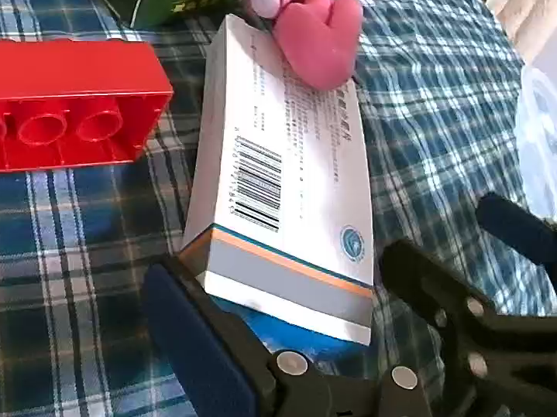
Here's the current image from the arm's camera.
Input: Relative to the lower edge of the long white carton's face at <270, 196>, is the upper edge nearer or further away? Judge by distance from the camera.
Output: further away
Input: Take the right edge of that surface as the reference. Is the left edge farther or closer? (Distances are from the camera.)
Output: closer
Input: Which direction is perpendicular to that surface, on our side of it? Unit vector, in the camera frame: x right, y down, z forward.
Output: [0.60, -0.41, -0.69]
